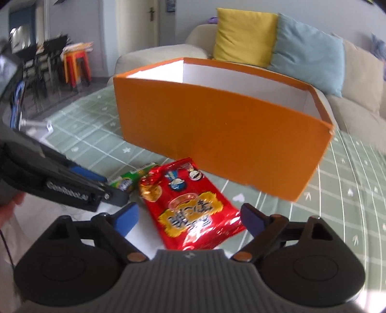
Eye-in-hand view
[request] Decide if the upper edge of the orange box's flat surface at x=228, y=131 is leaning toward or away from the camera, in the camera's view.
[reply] Toward
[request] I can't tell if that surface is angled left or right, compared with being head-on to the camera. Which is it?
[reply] Left
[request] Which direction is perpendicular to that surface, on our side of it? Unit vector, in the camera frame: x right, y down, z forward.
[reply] x=-0.45, y=0.55, z=-0.71
